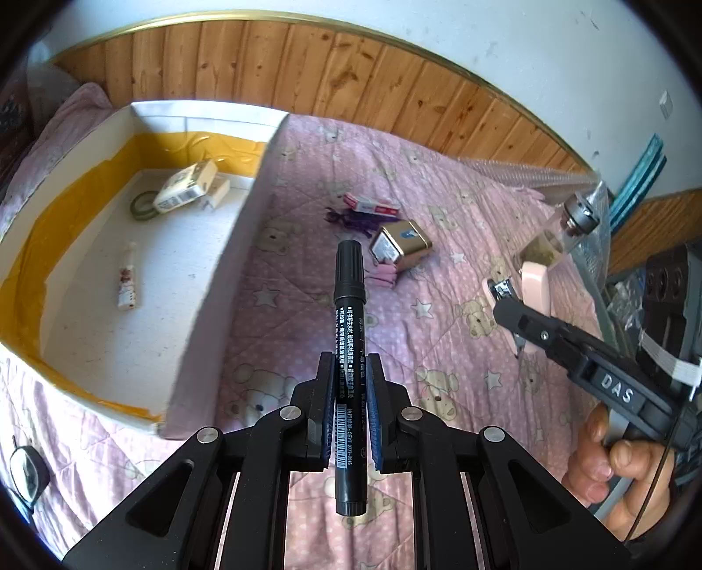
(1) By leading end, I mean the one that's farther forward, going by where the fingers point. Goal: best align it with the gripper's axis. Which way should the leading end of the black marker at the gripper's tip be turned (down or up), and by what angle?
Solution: Turn it 50° down.
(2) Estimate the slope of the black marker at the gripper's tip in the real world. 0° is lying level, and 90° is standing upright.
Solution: 7°.
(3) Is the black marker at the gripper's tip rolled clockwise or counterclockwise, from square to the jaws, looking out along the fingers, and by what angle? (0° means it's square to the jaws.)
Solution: 1° counterclockwise.
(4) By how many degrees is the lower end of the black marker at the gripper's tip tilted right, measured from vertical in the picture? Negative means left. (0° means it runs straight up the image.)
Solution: 1
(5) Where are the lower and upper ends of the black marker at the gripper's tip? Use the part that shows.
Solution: (x=352, y=515) and (x=349, y=240)
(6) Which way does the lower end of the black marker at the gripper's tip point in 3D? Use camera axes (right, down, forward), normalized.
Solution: [0.01, 0.90, -0.43]
